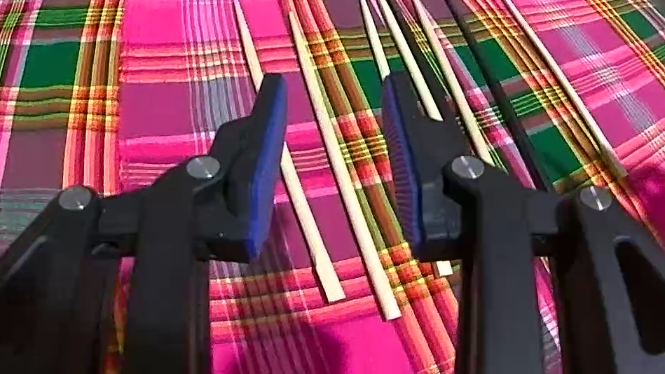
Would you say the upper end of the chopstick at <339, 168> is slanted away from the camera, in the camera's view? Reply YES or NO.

YES

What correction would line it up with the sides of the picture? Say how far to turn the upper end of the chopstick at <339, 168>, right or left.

Turn it right by 19°.

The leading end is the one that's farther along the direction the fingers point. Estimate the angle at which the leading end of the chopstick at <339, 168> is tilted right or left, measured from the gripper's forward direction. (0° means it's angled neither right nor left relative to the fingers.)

Left by 16°.

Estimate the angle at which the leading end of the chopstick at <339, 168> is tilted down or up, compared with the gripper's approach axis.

Up by 22°.

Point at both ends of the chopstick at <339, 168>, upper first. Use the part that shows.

<290, 12> and <393, 319>

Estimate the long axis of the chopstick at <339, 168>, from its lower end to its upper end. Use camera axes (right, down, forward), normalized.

[-0.27, -0.88, 0.40]

